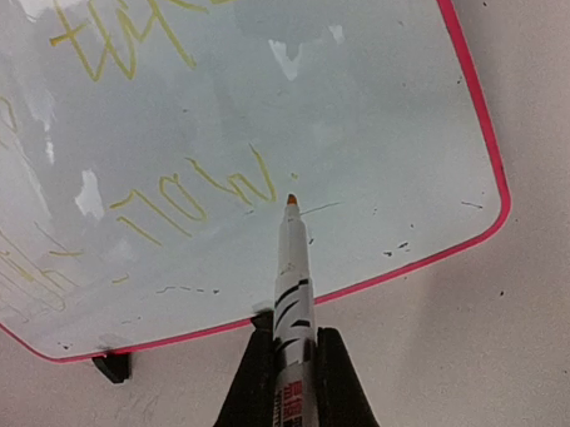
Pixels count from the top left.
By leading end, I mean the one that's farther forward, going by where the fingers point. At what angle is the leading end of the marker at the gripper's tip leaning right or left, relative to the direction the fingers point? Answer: Left by 1 degree
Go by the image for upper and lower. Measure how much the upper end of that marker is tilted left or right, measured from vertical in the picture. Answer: 0 degrees
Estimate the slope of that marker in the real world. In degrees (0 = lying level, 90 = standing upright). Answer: 29 degrees
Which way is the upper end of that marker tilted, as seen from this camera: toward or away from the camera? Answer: Away from the camera
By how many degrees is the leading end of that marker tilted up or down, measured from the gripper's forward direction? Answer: Down by 4 degrees
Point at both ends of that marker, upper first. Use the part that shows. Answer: (293,194) and (295,426)
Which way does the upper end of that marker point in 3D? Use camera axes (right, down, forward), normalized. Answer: [0.01, -0.56, 0.83]
